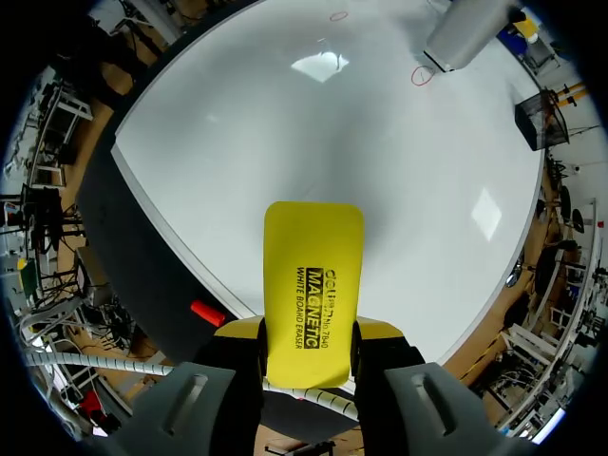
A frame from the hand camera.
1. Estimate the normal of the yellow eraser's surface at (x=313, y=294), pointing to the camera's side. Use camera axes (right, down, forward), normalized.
(0.01, -0.06, -1.00)
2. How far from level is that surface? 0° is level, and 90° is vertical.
7 deg
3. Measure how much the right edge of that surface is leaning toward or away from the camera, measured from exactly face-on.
away from the camera by 3 deg
